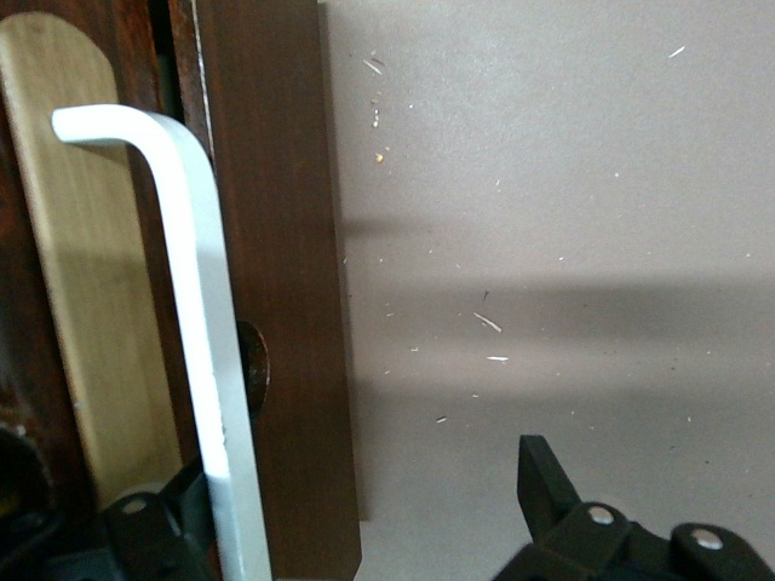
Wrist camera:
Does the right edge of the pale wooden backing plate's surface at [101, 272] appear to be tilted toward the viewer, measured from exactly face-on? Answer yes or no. no
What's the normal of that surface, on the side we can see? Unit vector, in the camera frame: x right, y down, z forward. [0.96, -0.02, -0.28]
